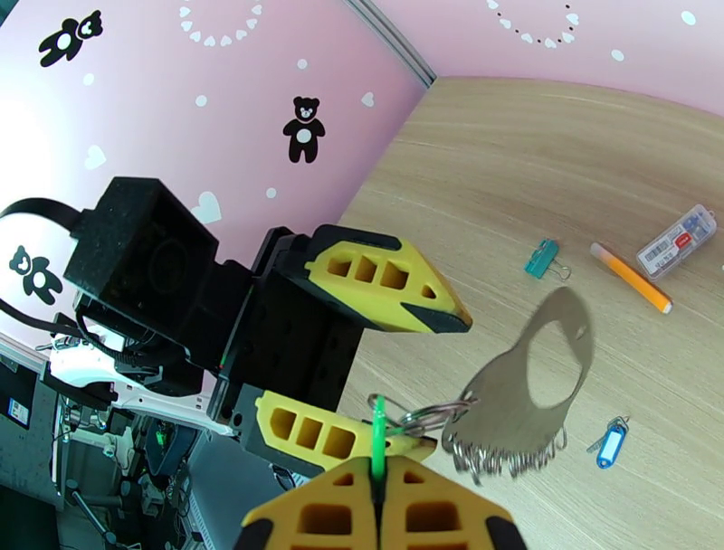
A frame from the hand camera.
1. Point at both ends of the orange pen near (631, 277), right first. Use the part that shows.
(670, 310) and (590, 245)
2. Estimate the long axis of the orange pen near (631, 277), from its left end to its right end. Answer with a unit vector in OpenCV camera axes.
[0.36, 0.53, -0.77]
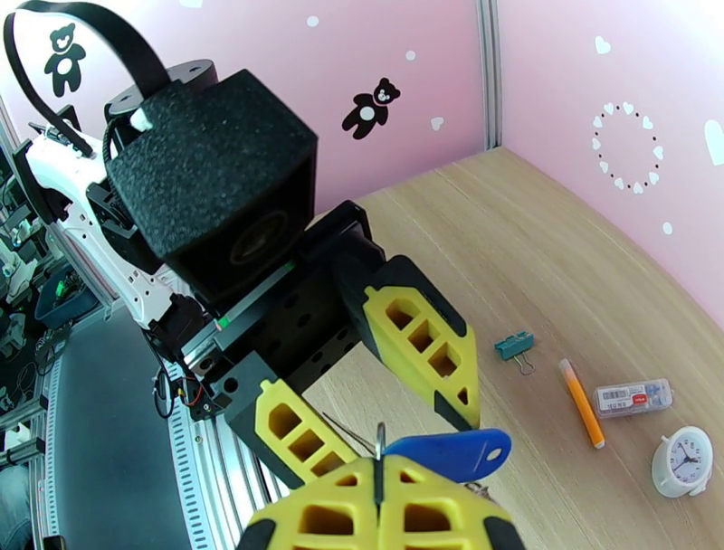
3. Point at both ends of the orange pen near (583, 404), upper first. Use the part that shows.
(562, 359) and (601, 448)
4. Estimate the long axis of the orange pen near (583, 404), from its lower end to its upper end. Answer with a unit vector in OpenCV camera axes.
[-0.13, -0.68, 0.72]
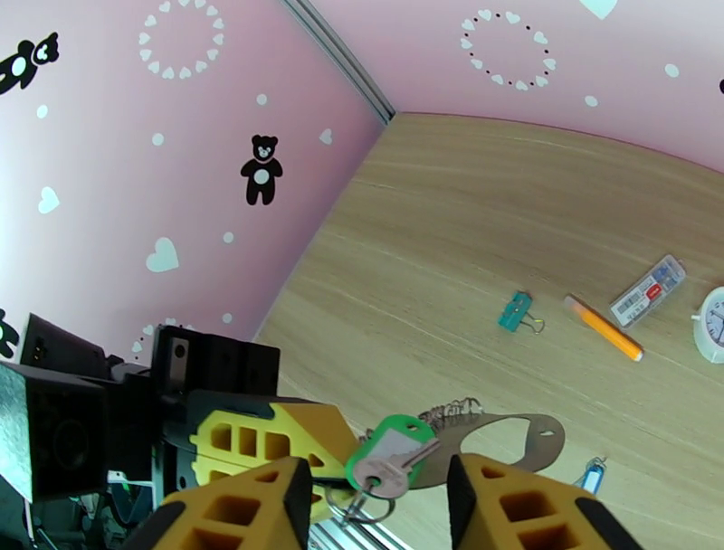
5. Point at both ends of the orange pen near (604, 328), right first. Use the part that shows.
(642, 358) and (564, 298)
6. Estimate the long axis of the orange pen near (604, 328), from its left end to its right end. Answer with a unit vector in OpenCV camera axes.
[0.49, 0.49, -0.72]
